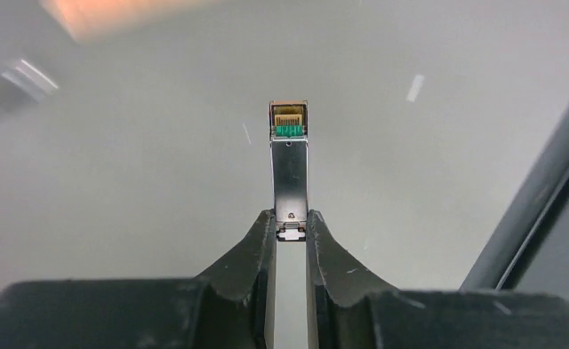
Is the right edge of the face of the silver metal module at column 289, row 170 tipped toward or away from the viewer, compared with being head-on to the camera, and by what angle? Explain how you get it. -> Normal (right, down, forward): x=0.05, y=0.41, z=-0.91
Result: away by 4°
